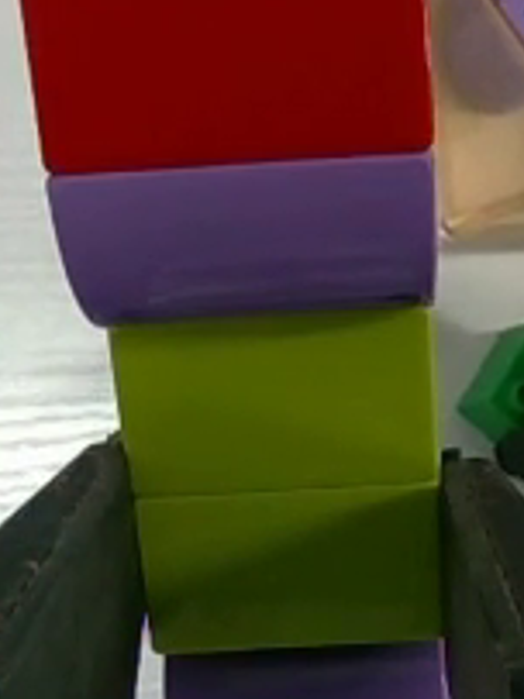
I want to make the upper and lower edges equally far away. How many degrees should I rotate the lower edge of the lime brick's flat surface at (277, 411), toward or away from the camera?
Turn it 31° toward the camera.

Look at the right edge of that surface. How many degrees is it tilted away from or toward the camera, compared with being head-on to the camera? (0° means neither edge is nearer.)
3° toward.

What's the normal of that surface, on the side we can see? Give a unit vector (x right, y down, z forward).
(-0.06, 0.48, -0.88)

